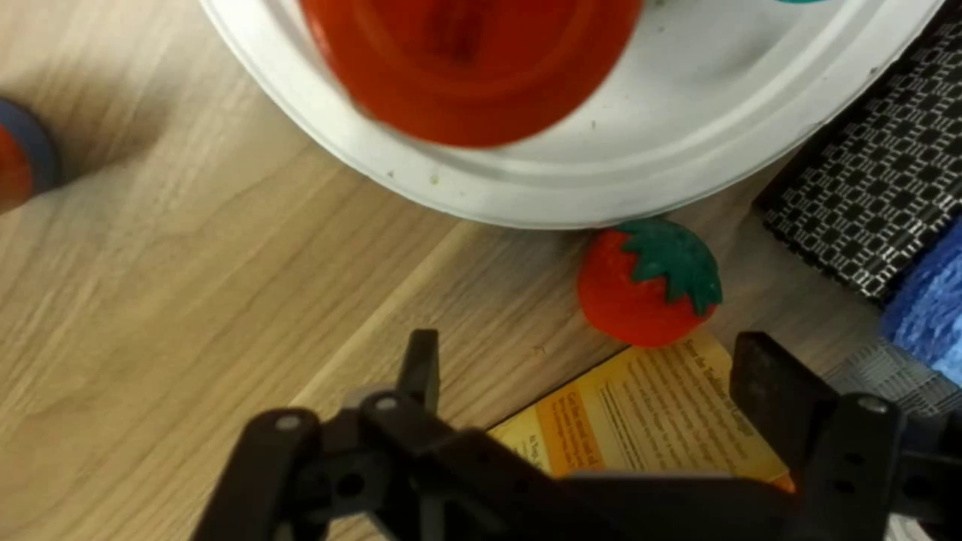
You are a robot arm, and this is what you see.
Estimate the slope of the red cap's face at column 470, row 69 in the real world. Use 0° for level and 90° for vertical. 3°
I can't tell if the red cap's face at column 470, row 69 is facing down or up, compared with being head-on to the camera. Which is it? down
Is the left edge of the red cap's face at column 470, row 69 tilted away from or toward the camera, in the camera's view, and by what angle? 2° toward
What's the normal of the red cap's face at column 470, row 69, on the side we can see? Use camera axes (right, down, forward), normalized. [0.05, 0.51, -0.86]
